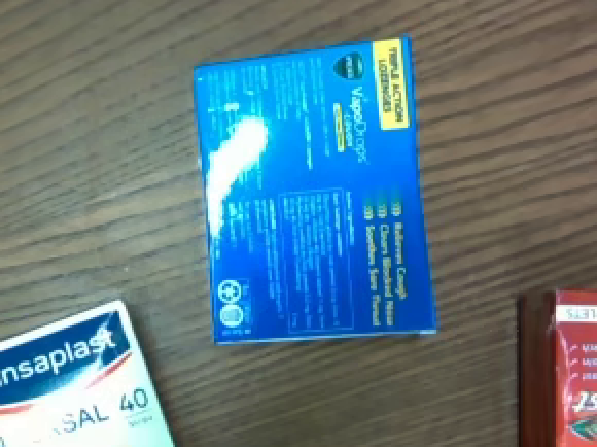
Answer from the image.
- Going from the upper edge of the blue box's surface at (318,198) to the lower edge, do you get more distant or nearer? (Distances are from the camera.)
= Nearer.
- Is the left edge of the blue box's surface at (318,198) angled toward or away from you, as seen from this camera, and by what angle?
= 9 degrees toward me.
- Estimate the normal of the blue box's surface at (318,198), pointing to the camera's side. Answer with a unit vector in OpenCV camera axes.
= [0.13, -0.11, -0.99]
